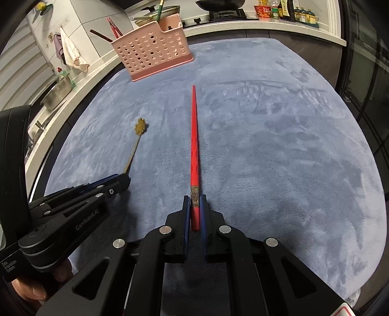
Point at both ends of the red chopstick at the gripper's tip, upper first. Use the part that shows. (193, 85) and (195, 231)
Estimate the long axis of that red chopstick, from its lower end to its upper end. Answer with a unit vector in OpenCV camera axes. [-0.01, -0.78, 0.62]
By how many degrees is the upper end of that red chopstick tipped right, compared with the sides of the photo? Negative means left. -1
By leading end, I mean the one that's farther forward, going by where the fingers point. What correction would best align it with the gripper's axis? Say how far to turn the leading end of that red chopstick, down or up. Turn it 39 deg down
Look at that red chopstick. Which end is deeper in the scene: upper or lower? Upper
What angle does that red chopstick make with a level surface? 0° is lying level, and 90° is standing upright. 4 deg
